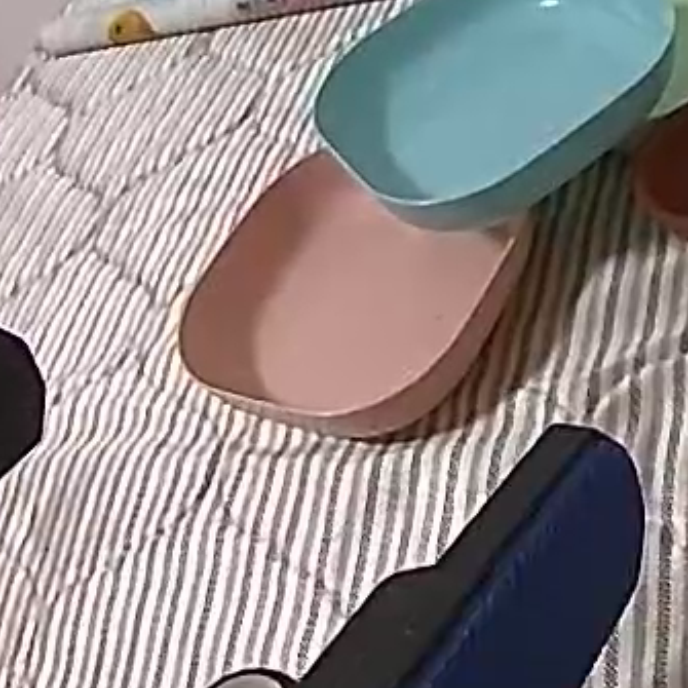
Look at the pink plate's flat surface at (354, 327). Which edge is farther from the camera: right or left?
Left.
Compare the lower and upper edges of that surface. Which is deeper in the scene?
Upper.
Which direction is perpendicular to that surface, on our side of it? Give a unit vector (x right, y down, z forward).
[-0.47, -0.63, -0.62]
